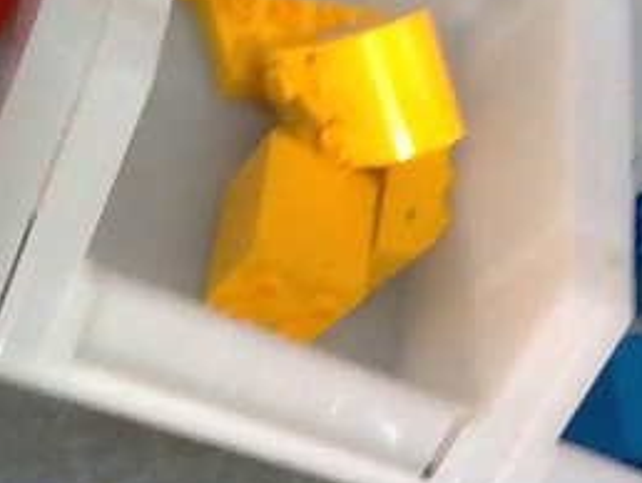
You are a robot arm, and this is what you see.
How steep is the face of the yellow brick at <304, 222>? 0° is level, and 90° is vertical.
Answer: 2°
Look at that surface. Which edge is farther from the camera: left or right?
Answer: Right
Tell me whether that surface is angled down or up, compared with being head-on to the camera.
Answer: Up
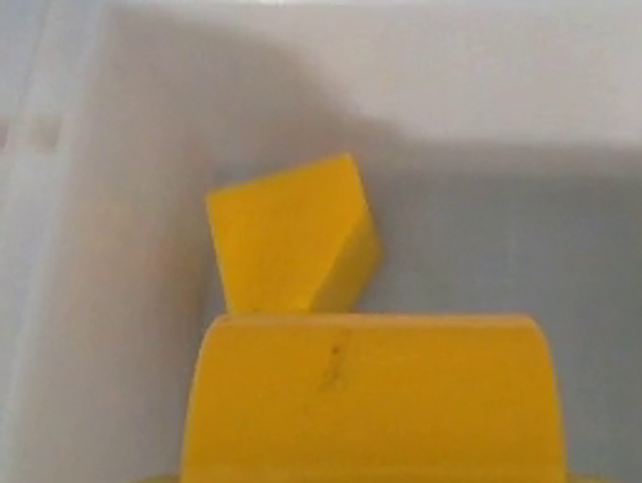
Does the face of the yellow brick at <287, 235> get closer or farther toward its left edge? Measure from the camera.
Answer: Farther
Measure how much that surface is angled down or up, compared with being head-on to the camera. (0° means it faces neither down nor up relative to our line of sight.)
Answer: Up by 17°
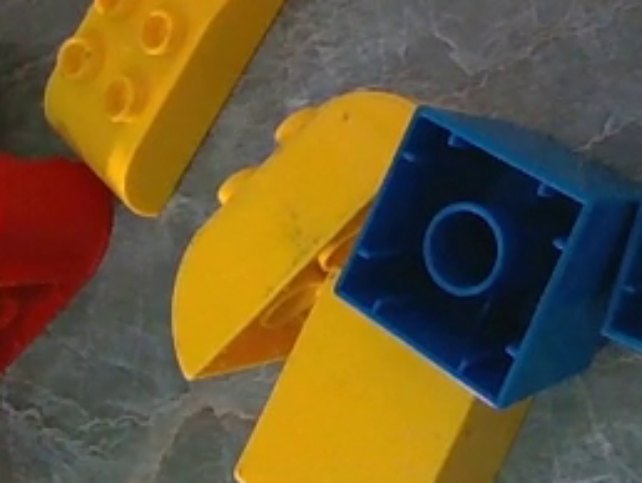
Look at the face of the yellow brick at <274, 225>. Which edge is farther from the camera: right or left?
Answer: Left
